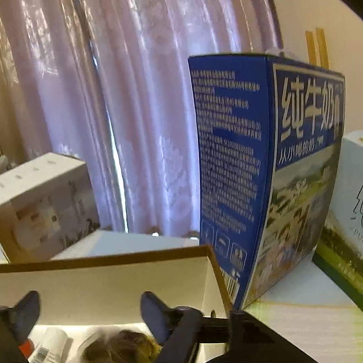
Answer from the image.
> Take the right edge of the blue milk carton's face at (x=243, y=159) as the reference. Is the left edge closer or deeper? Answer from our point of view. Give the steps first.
Normal (right, down, forward): x=-0.77, y=0.32, z=-0.55
Result: Deeper.
